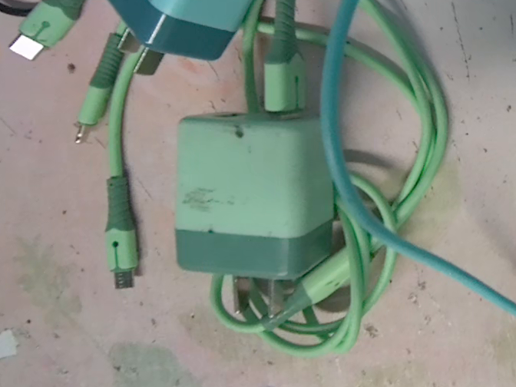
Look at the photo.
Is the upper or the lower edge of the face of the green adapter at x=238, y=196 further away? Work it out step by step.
Normal (right, down, forward): [-0.52, 0.18, -0.83]
Result: the lower edge
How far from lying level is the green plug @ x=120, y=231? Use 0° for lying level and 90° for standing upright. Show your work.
Ends: upper x=116, y=175; lower x=125, y=288
Axis, lower to upper (right, down, forward): [-0.10, -0.99, -0.08]
Up: [-0.52, 0.19, -0.83]
Result: 4°
